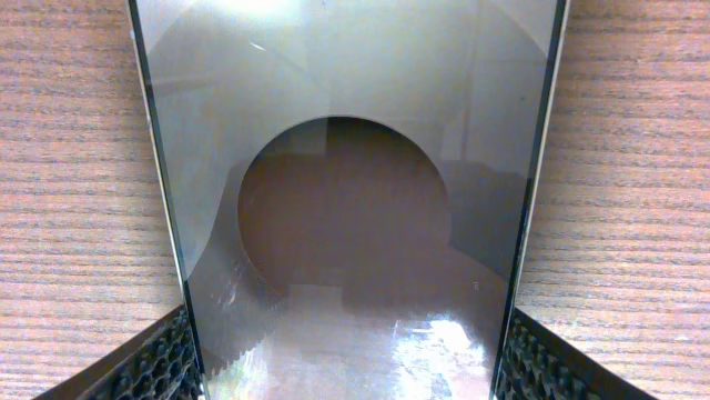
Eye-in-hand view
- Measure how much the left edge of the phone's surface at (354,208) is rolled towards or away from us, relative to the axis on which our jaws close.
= 1° away
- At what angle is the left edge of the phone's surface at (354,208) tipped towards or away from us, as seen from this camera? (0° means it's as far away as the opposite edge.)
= 1° away
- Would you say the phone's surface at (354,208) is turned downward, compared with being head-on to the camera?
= yes
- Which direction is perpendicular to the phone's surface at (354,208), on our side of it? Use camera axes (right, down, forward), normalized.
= [-0.02, 0.32, -0.95]
